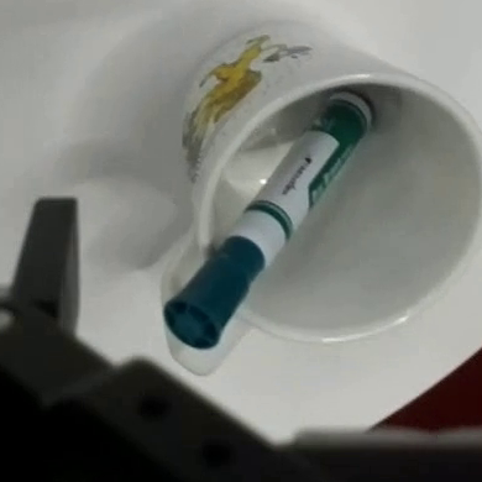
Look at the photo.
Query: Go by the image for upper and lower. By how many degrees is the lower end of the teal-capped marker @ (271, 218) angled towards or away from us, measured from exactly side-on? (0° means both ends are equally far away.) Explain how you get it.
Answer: Ends: lower (180, 340); upper (362, 96)
Axis, upper to lower (right, down, forward): [-0.44, 0.57, -0.69]
Result: 48 degrees towards us
